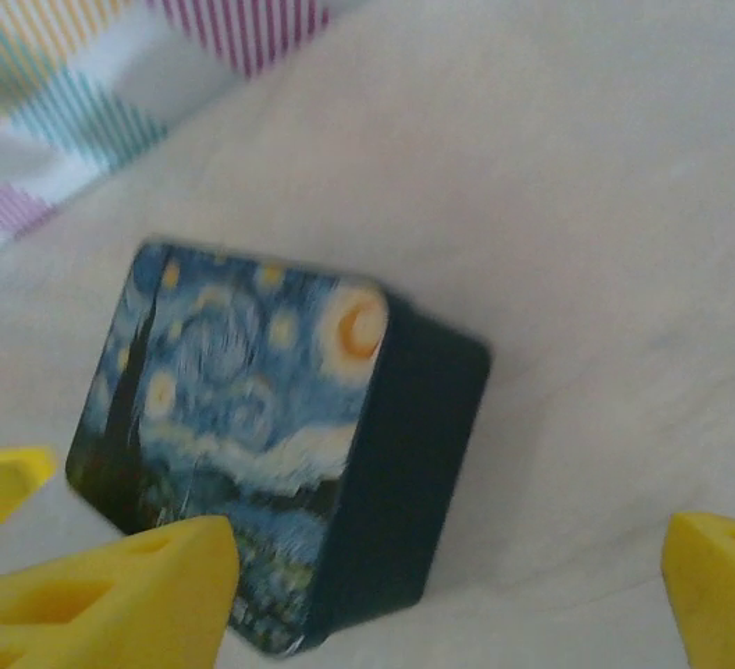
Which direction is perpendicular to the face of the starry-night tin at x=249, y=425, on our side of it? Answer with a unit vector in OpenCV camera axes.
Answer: (-0.63, -0.21, -0.75)
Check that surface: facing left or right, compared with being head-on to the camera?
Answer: Left.
